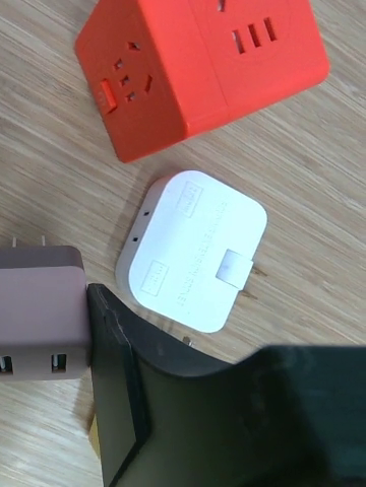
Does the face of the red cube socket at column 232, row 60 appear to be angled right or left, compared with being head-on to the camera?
Right.

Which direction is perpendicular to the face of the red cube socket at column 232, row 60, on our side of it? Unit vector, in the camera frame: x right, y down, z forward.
(0.49, 0.05, -0.87)

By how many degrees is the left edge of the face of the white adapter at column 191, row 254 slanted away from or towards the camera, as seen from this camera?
Towards by 31 deg.

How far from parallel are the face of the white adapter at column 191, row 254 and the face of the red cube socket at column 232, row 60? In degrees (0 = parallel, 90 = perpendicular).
0 deg.

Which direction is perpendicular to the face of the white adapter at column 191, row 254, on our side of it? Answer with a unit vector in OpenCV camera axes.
(0.49, 0.04, -0.87)

